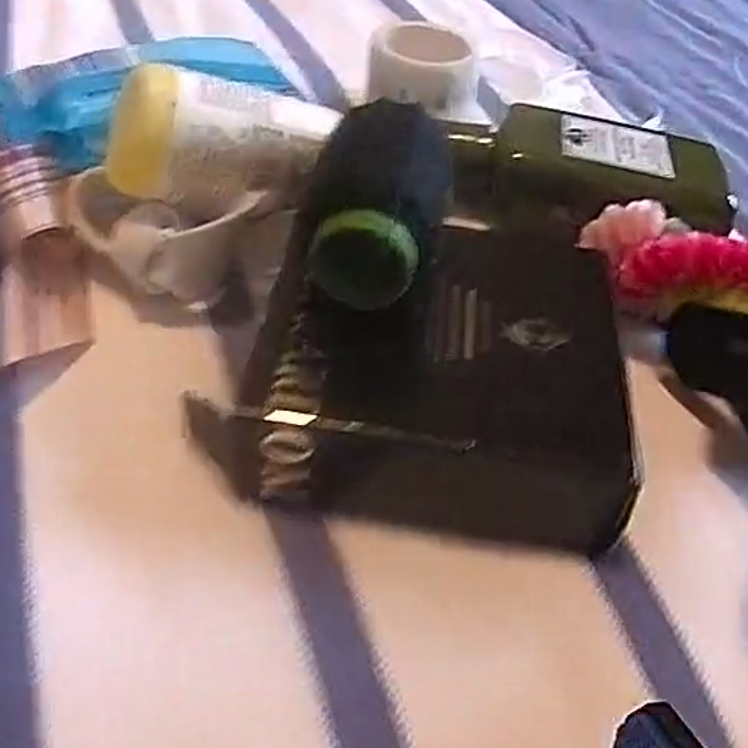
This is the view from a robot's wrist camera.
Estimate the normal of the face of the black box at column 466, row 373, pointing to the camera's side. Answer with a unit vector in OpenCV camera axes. [0.12, -0.73, -0.67]
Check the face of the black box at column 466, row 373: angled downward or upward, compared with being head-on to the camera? up
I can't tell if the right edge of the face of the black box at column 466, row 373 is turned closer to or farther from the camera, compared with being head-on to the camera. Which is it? farther
